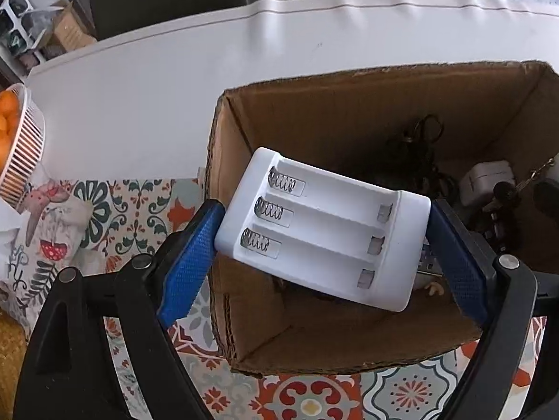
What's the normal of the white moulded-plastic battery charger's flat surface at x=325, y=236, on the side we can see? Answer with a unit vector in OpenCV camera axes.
x=-0.13, y=-0.28, z=-0.95

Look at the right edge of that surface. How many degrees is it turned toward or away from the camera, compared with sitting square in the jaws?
0 degrees

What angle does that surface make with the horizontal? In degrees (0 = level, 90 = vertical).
3 degrees

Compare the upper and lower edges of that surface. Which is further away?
the upper edge

